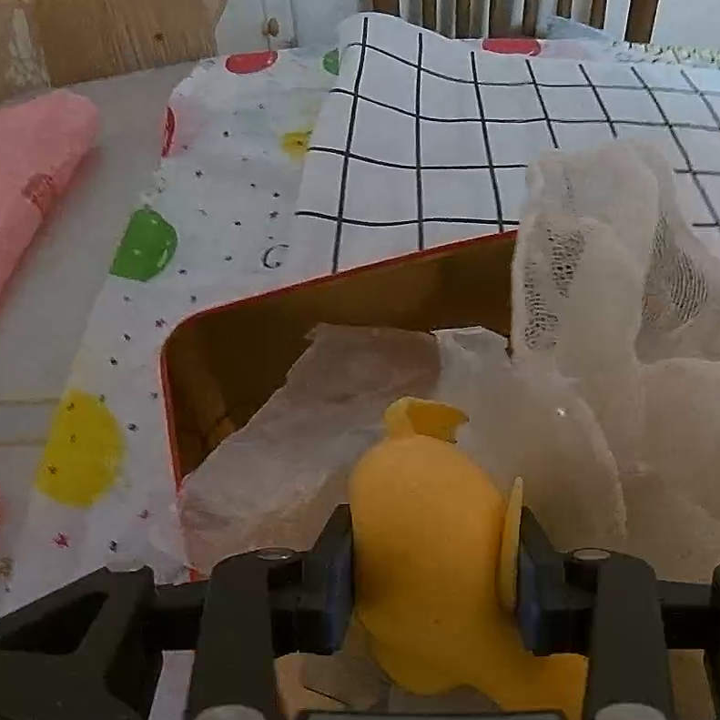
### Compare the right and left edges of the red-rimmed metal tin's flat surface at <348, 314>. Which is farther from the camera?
right

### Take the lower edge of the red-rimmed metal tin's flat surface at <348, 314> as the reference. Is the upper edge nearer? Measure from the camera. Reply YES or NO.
YES

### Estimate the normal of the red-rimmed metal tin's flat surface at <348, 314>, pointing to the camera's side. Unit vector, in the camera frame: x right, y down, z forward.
[0.29, 0.66, -0.70]

